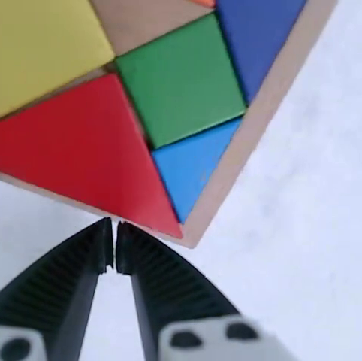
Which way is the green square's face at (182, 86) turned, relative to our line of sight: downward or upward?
downward
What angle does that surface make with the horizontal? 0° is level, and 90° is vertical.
1°
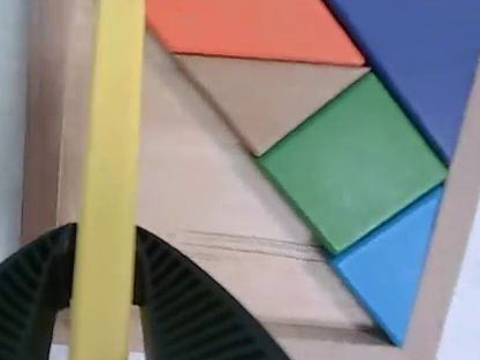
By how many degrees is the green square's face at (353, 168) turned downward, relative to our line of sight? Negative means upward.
14
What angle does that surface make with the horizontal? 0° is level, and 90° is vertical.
3°
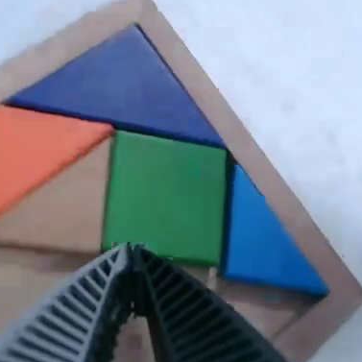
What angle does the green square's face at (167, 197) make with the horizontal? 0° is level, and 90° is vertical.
2°
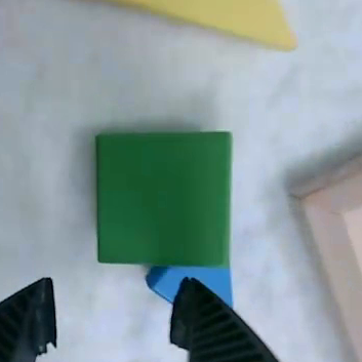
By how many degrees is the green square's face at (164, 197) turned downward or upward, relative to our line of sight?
downward by 3°
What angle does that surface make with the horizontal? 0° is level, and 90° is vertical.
14°
